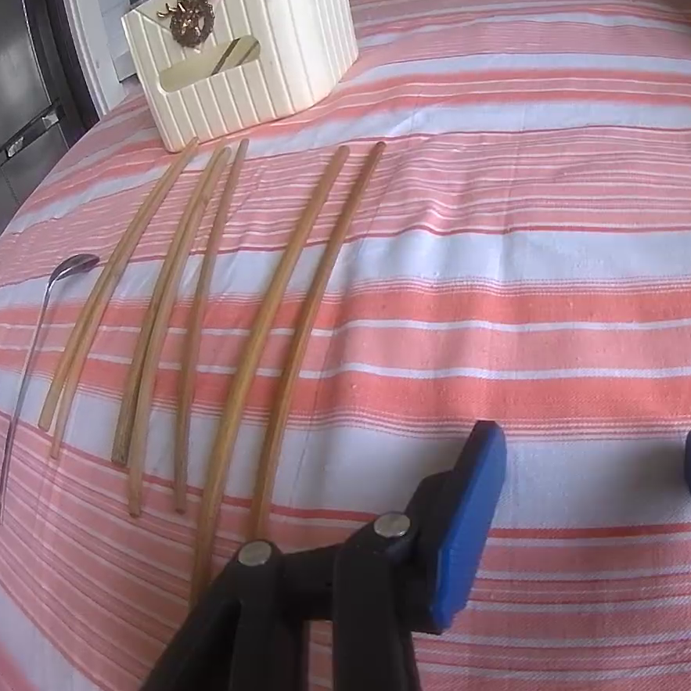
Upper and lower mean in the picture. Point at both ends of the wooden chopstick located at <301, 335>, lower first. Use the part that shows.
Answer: <255, 538> and <381, 141>
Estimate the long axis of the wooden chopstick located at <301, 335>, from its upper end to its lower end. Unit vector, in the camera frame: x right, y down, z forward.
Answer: x=-0.22, y=0.81, z=-0.55
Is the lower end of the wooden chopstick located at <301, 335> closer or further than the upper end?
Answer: closer
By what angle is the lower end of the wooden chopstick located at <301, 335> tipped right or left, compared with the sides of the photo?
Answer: 18° left
